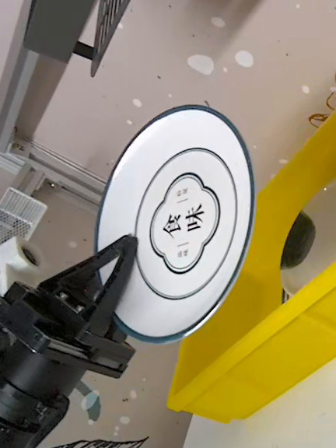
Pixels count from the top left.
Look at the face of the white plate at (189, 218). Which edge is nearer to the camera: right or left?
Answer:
Right.
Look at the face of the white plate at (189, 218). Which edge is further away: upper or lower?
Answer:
Upper.
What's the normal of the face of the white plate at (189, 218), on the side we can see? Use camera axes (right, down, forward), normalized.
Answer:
x=-0.69, y=-0.25, z=-0.68
